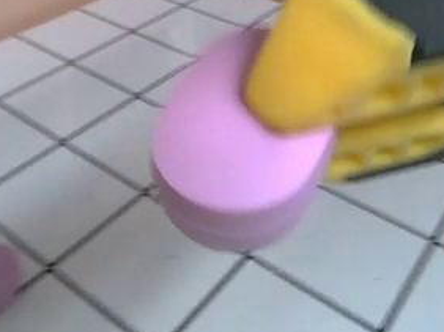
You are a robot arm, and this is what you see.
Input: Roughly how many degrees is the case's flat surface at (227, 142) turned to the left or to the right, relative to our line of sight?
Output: To the left by 2°
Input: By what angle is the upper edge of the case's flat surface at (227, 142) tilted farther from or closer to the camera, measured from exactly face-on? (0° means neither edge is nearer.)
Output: Farther from the camera by 38°
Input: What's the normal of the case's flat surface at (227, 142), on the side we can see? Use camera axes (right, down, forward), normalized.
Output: (-0.03, -0.58, -0.81)
